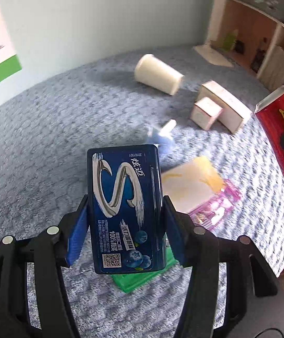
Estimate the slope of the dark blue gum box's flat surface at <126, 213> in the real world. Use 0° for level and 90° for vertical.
13 degrees.
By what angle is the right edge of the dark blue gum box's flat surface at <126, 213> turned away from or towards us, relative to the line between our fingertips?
1 degree towards us.
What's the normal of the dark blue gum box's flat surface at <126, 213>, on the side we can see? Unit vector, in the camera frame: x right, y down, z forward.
(0.09, -0.20, -0.98)
